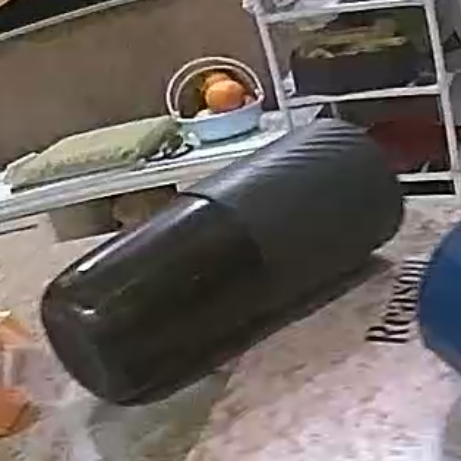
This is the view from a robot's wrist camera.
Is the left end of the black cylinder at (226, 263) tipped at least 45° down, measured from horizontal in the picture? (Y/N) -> N
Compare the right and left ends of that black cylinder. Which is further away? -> Right.
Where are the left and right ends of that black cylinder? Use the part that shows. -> (69, 372) and (389, 165)
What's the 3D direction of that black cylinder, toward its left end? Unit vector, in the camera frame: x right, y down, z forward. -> (-0.75, 0.49, -0.44)
